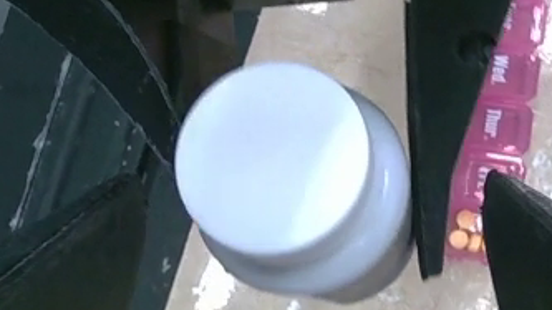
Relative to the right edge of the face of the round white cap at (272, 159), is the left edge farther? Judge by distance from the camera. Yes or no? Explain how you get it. Normal (right, down, forward): [-0.23, -0.23, -0.95]
Result: yes
